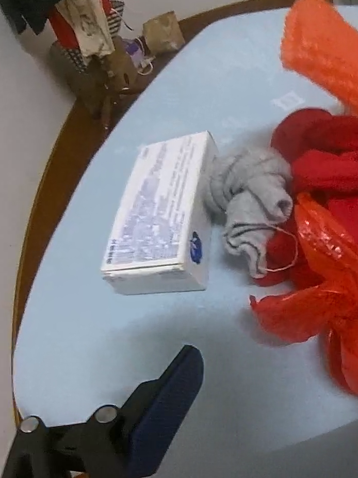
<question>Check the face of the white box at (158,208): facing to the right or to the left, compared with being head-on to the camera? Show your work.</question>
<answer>Normal (right, down, forward): x=-0.42, y=-0.52, z=-0.75
Result: to the left</answer>
